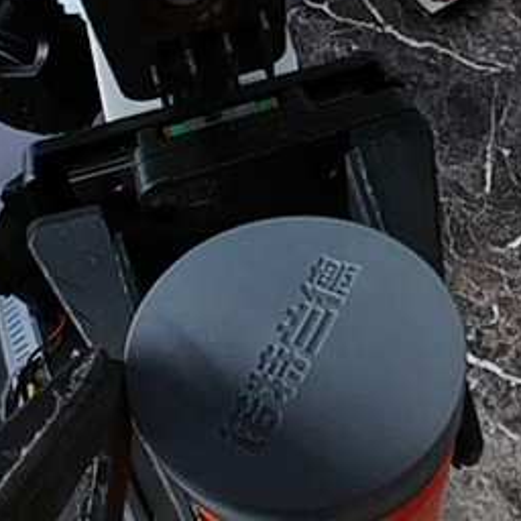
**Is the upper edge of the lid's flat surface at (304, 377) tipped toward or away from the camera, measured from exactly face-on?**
Away

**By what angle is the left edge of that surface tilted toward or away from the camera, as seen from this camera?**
Away by 8 degrees

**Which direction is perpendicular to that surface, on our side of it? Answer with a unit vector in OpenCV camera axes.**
x=-0.15, y=-0.62, z=-0.77

